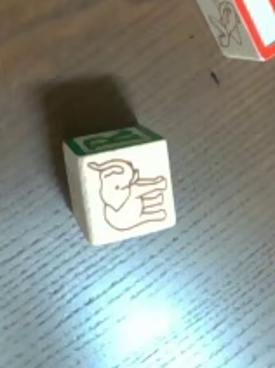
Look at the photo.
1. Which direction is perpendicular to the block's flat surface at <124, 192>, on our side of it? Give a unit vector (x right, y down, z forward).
(0.30, 0.26, -0.92)
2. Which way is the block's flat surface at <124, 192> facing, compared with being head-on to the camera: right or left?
Right
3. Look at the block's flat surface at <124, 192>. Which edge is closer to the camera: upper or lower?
The upper edge
